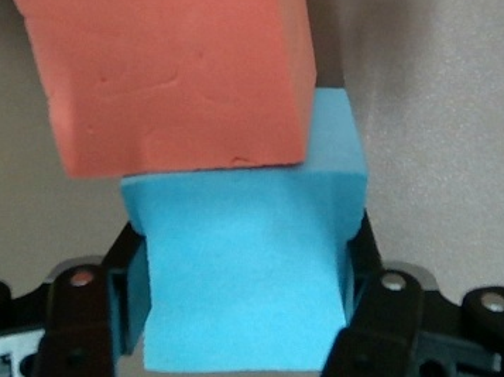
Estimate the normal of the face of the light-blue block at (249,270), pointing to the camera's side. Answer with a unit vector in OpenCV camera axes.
(-0.07, 0.51, -0.85)
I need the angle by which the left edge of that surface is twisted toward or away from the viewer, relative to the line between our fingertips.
away by 1°
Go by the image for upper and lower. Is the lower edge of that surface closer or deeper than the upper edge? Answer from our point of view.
deeper
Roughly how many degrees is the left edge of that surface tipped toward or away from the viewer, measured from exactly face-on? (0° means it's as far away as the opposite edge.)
away by 5°
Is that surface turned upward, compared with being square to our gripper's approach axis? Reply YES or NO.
NO
